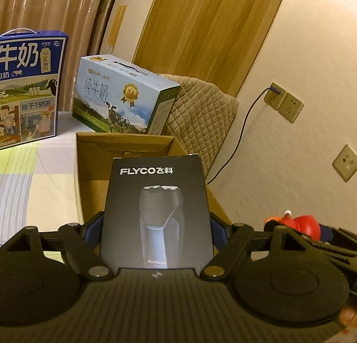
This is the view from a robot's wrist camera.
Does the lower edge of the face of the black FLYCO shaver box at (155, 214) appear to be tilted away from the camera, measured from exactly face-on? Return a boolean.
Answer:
false
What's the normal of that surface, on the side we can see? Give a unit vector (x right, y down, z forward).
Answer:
(0.05, -0.61, -0.79)
